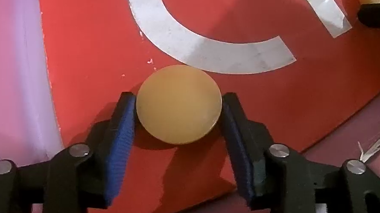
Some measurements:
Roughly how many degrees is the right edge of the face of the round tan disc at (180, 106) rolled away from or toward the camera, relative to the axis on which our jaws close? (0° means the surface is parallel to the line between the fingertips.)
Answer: Away by 2°.
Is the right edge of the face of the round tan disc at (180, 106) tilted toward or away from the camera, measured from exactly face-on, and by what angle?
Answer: Away by 4°.
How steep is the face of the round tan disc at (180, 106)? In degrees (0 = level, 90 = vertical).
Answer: 6°.
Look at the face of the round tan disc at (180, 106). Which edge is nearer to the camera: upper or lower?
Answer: Lower.
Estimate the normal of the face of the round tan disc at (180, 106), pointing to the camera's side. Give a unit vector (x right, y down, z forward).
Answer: x=0.10, y=-0.31, z=-0.95
